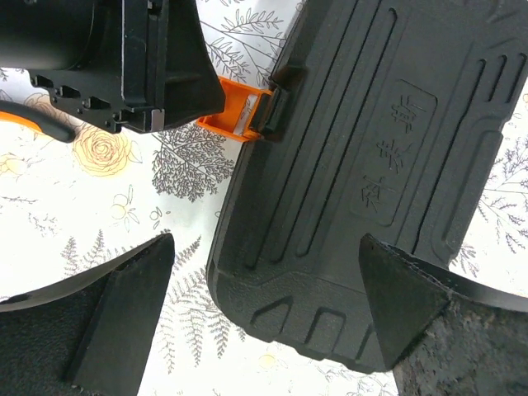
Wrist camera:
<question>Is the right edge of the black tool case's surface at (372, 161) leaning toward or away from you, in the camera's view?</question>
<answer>Away from me</answer>
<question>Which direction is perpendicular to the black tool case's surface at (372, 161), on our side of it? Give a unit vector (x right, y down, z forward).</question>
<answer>x=0.17, y=0.03, z=-0.99</answer>
